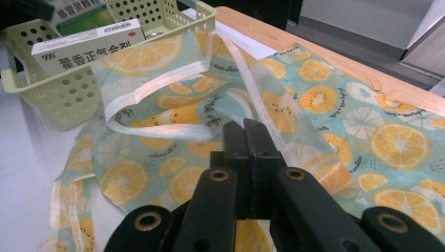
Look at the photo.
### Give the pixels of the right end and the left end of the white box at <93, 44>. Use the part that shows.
<141, 29> and <37, 62>

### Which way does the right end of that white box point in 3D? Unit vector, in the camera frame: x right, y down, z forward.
x=0.91, y=-0.38, z=0.16

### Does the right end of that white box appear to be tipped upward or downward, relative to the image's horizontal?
upward

